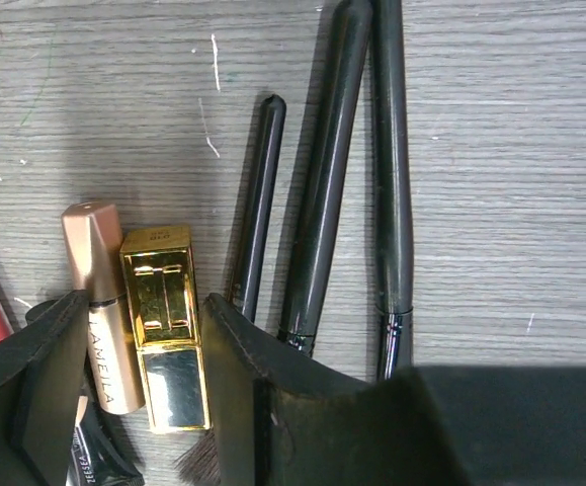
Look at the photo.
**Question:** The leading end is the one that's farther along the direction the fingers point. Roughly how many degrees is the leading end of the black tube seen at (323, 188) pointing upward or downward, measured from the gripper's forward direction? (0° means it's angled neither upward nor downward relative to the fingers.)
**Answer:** 56 degrees upward.

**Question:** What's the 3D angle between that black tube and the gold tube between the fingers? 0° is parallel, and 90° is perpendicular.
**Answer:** 10 degrees.

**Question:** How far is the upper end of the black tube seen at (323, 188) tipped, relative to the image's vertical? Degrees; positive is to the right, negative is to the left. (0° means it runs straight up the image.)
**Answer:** 9

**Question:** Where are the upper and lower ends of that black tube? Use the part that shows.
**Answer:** (354, 0) and (295, 352)

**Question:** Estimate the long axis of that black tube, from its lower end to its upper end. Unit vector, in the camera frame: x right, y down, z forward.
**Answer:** [0.14, -0.96, -0.24]

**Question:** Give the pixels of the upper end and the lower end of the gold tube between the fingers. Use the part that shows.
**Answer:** (157, 227) and (179, 432)

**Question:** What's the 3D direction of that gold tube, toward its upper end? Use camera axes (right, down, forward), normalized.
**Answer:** [-0.03, -0.97, -0.25]

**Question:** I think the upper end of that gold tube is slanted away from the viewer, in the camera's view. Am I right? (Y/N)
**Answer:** N

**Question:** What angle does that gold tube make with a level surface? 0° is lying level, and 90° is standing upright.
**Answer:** 6 degrees.

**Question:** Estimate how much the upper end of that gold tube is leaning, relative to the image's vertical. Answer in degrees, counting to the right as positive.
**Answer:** -6

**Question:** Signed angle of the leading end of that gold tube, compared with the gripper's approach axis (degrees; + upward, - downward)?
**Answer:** 54

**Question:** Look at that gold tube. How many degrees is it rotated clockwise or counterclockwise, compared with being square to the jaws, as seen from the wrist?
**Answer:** 8 degrees counterclockwise.

